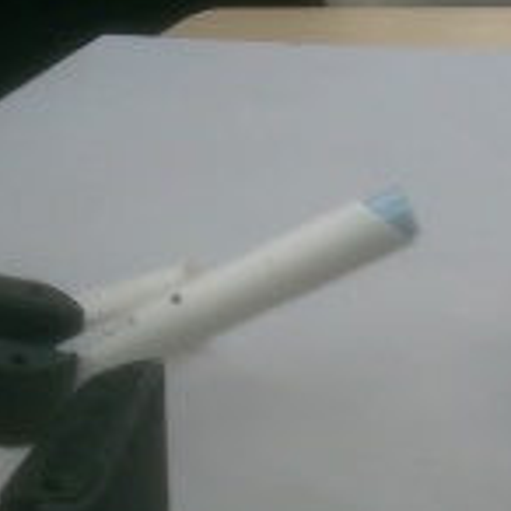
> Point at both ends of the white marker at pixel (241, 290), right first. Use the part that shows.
(411, 214) and (70, 367)
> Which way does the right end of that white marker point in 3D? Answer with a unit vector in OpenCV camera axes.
(0.89, -0.41, -0.19)
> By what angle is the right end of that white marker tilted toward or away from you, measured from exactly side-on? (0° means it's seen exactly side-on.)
toward by 14 degrees
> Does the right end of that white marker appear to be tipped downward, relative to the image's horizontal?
no
